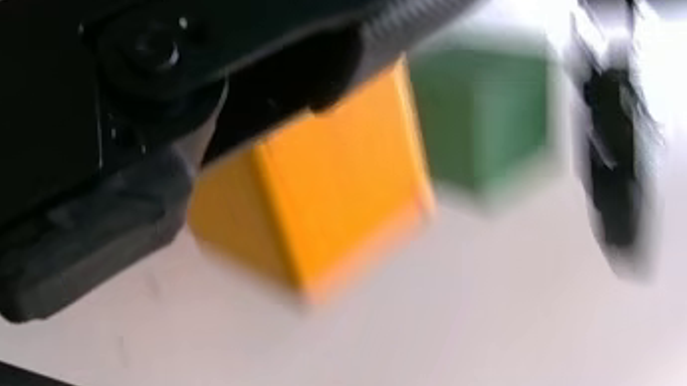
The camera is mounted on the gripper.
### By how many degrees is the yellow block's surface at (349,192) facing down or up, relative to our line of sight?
down by 14 degrees

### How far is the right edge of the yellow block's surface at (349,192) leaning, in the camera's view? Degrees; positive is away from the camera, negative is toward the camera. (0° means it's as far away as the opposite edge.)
43

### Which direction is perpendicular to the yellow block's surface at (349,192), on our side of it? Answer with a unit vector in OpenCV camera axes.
(0.67, 0.18, -0.72)

